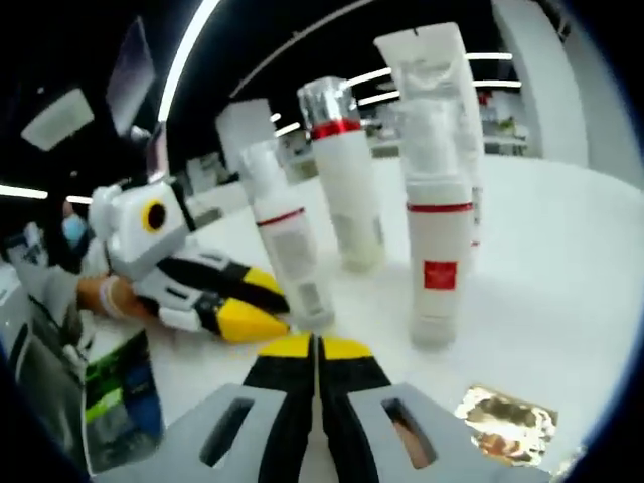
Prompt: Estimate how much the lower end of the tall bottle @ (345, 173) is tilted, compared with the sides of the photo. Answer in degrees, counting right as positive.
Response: 13

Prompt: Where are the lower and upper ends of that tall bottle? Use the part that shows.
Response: (365, 271) and (320, 78)

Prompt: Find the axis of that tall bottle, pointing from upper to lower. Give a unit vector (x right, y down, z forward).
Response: [0.24, 0.90, 0.36]

